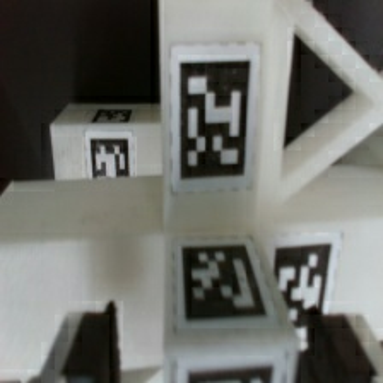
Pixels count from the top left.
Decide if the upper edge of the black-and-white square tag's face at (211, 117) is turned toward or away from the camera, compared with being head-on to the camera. toward
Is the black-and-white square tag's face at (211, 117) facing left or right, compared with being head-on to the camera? right
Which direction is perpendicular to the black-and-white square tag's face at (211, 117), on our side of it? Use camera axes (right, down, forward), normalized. x=0.10, y=0.36, z=-0.93
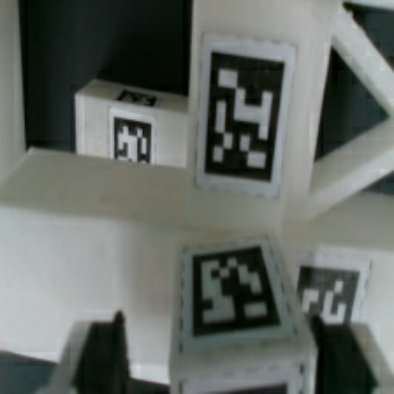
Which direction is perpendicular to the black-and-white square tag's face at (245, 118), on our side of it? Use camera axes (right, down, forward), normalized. x=0.00, y=0.40, z=-0.92
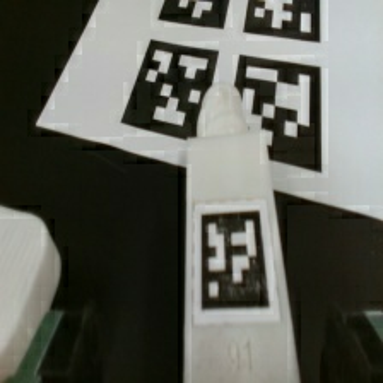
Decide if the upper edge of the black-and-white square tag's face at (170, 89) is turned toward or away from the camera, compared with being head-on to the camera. away
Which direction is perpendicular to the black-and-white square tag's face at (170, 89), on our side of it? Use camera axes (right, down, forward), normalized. x=-0.08, y=-0.64, z=-0.76
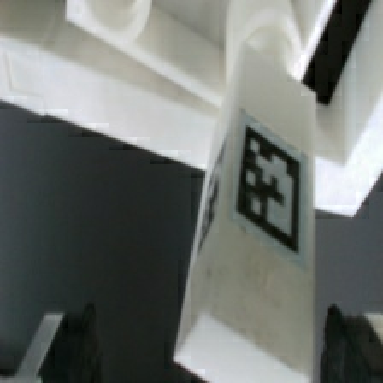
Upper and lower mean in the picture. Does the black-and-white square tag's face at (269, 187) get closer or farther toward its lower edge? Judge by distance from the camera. closer
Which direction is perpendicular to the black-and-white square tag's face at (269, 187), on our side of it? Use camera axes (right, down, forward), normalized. x=0.26, y=-0.51, z=-0.82
